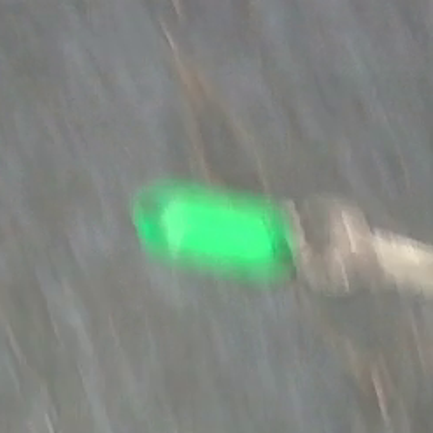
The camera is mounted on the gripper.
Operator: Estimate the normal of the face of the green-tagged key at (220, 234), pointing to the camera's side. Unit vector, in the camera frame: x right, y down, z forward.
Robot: x=-0.10, y=-0.61, z=-0.79
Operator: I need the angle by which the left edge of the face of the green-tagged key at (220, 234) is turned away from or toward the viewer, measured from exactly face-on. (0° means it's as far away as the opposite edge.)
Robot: 7 degrees away from the viewer
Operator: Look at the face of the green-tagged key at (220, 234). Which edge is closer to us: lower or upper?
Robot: The lower edge
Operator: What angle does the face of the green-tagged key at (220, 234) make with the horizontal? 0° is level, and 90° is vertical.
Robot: 0 degrees
